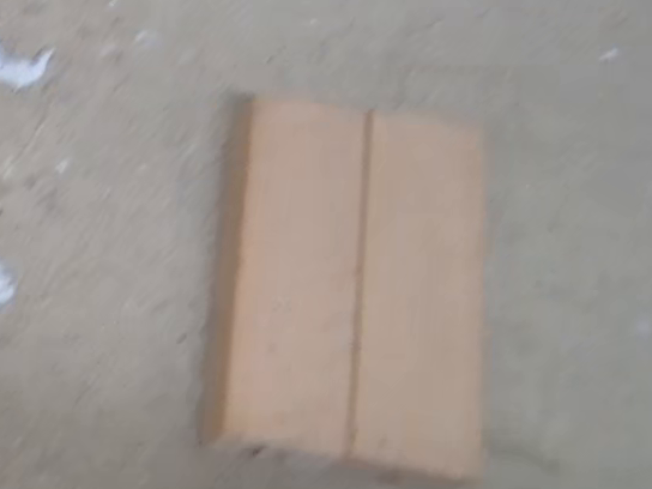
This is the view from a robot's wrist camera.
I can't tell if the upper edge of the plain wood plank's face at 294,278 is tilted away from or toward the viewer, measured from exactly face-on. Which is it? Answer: away
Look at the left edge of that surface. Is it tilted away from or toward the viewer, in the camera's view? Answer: toward
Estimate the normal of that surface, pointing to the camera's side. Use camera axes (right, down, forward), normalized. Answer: x=0.40, y=-0.45, z=-0.80
